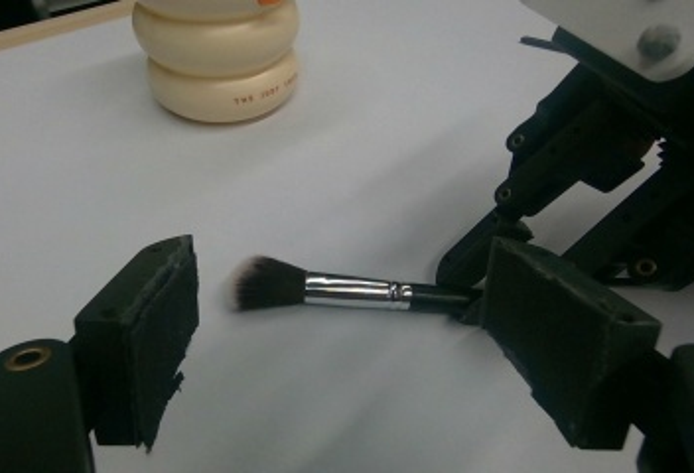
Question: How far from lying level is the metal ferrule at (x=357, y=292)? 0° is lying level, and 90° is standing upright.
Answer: 0°.

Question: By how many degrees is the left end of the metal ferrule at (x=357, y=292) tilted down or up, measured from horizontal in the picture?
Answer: Up by 5°.

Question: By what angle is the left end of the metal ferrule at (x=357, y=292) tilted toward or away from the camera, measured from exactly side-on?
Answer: Toward by 6°.

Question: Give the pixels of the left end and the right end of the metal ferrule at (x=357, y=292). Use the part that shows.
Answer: (x=305, y=288) and (x=410, y=297)

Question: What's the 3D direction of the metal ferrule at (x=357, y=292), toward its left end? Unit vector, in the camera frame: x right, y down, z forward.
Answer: [-0.99, -0.08, -0.07]

